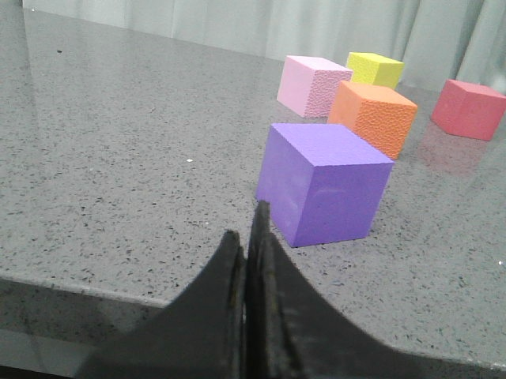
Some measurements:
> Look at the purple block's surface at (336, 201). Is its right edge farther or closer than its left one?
farther
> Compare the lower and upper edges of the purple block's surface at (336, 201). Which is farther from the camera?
lower
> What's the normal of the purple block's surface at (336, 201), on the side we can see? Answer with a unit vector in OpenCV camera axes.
[0.38, 0.52, -0.77]
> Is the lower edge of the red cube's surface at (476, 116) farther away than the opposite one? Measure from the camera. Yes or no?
yes
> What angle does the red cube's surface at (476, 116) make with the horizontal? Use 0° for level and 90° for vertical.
90°
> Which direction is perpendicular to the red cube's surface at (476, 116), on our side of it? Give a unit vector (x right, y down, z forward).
[-0.02, 0.51, -0.86]
